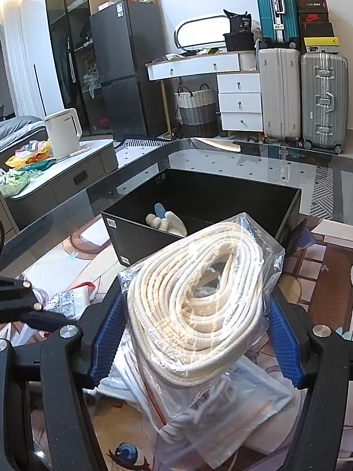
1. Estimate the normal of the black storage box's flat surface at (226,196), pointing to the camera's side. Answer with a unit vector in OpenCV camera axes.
x=-0.55, y=0.55, z=-0.63
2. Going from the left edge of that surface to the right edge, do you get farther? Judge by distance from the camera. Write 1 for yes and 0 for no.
0
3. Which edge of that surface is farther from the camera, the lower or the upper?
lower
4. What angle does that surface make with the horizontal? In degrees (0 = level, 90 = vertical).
89 degrees
